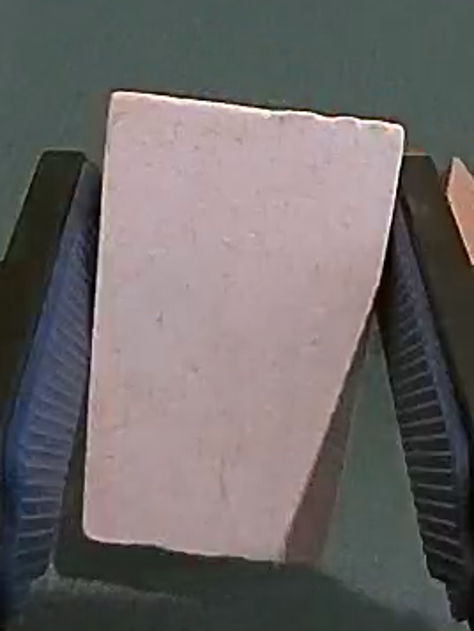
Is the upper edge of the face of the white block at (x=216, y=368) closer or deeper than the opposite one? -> closer
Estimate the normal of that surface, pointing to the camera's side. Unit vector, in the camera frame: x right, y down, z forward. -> (-0.03, 0.52, -0.85)
